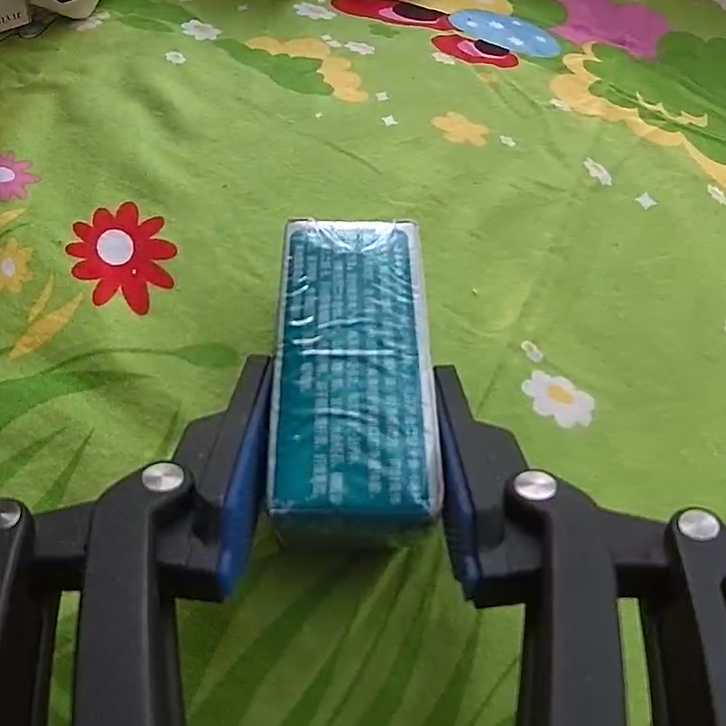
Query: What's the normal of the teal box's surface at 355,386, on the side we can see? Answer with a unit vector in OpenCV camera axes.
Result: [0.01, -0.49, -0.87]
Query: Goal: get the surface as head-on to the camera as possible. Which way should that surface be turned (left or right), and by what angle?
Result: 0 deg
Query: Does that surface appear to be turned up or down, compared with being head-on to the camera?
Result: up
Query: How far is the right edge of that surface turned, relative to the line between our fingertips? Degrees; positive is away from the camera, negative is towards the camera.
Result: 0
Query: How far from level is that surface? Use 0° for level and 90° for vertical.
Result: 5 deg
